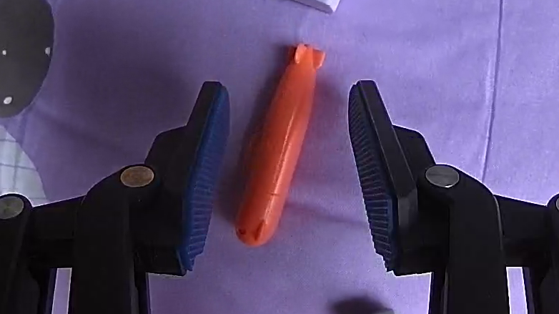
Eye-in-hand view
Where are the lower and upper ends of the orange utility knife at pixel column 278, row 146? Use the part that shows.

column 248, row 245 and column 307, row 45

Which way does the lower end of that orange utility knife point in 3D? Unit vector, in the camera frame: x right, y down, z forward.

(-0.28, 0.96, 0.04)

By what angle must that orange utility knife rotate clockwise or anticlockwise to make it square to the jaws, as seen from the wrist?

turn it anticlockwise by 19 degrees

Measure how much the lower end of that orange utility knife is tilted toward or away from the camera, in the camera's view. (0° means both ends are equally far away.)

away by 1 degree

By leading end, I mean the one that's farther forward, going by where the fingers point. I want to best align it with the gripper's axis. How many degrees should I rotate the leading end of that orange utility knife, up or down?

turn it down by 54 degrees

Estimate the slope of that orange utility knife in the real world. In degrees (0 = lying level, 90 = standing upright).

2 degrees

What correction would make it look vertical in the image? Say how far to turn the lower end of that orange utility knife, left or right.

turn it right by 16 degrees

